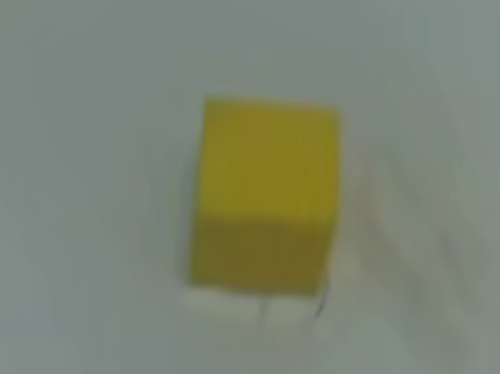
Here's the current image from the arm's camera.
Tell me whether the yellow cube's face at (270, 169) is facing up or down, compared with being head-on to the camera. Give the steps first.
Normal (right, down, forward): x=0.05, y=-0.50, z=-0.86
Result: Up.
